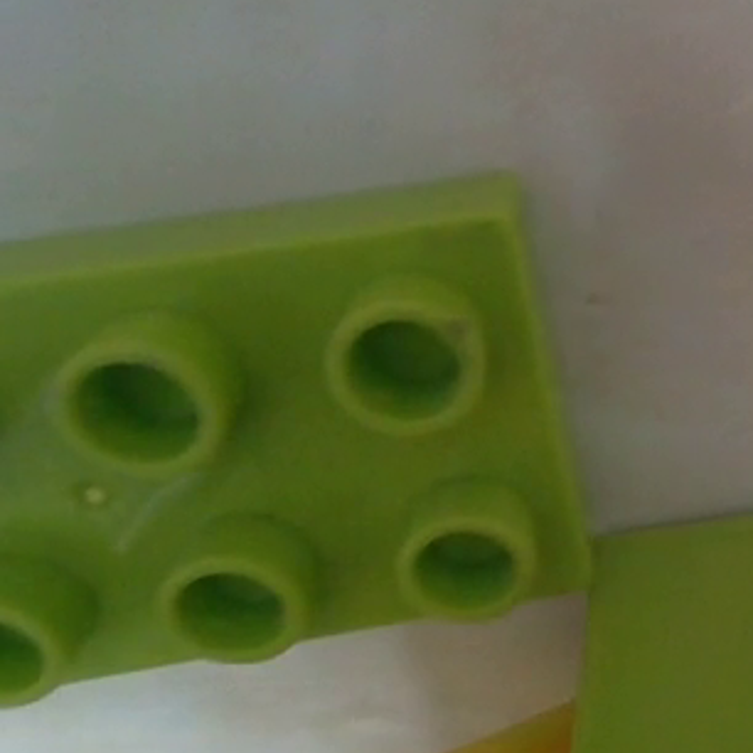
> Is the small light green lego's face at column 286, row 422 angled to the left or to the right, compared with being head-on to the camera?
To the left
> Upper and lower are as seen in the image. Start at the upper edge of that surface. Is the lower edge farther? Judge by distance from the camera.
Yes
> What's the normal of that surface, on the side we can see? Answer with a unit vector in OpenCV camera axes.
x=-0.20, y=0.37, z=-0.91
